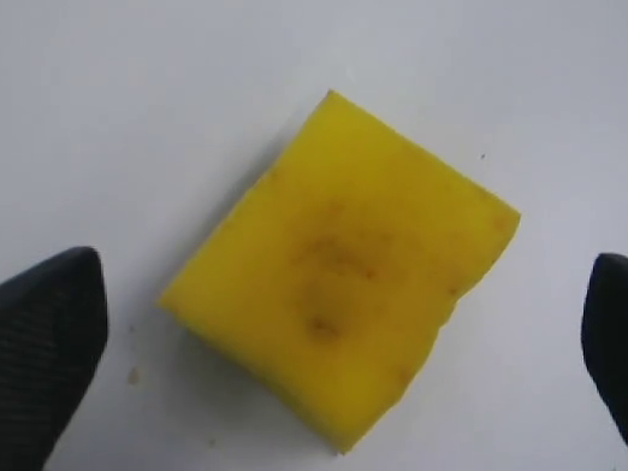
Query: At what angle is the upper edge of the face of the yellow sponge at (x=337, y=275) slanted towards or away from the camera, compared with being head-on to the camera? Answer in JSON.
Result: {"direction": "away", "degrees": 9}
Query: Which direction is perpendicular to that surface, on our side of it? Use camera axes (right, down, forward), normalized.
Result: x=0.03, y=-0.23, z=-0.97
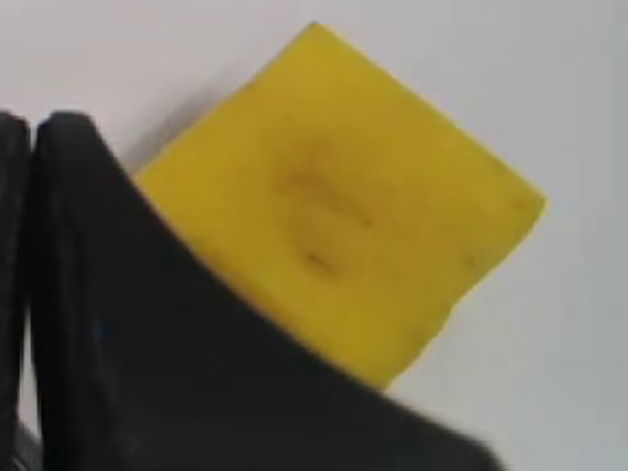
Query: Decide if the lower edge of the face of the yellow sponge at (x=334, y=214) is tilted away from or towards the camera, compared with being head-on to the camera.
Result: Towards.
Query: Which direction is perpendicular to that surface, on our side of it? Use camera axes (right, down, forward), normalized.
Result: x=0.38, y=-0.48, z=-0.79
